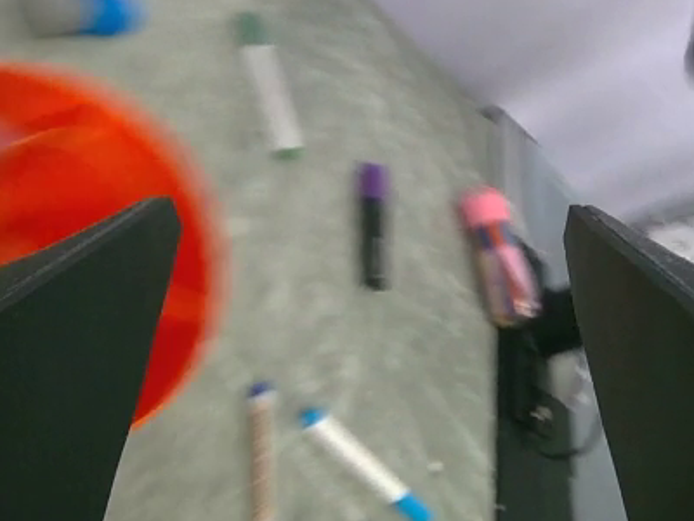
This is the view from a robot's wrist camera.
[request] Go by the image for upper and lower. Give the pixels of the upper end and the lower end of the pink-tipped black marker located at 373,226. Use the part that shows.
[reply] 372,163 and 373,289
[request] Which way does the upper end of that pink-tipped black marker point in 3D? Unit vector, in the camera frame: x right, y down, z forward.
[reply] (0.01, -0.93, 0.37)
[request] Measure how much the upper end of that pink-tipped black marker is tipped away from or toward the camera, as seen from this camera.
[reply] 25° away from the camera
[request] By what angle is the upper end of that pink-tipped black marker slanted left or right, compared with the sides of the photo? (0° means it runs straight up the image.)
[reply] 0°
